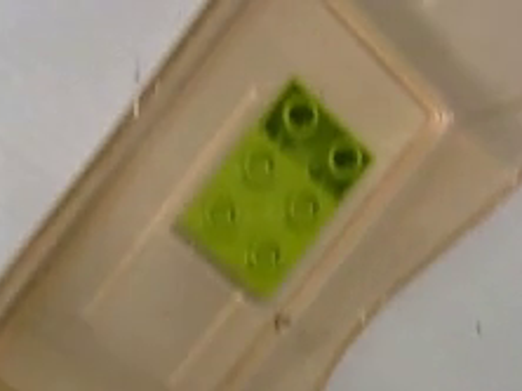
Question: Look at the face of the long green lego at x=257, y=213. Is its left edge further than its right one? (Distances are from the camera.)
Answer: no

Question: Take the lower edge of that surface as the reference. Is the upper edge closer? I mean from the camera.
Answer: no

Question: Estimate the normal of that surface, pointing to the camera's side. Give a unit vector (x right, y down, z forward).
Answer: [0.47, -0.17, -0.87]

